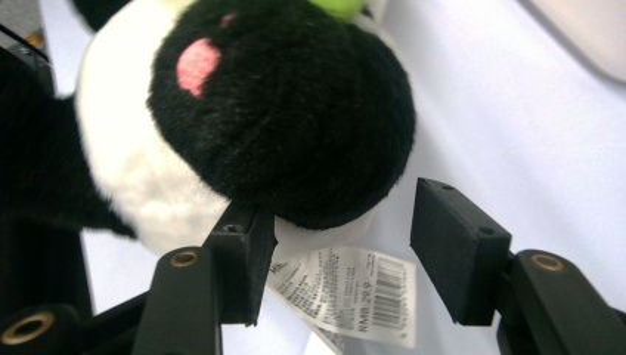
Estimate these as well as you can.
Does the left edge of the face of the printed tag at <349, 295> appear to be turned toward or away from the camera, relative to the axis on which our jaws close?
away
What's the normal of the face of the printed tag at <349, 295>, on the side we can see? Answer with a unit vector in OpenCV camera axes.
x=-0.13, y=-0.35, z=-0.93
